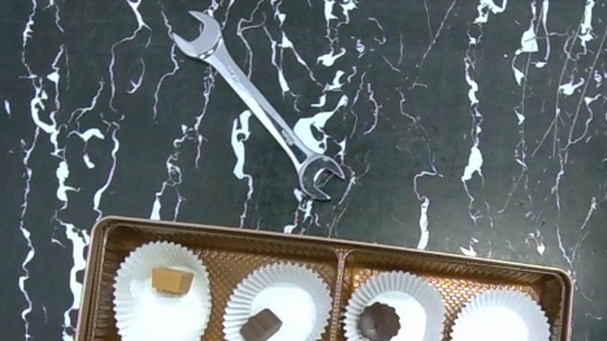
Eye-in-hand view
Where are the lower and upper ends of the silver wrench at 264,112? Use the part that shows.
334,194 and 183,17
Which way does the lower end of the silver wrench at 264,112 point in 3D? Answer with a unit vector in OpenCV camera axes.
(0.62, 0.73, -0.29)
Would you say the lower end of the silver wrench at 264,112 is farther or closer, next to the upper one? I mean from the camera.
closer
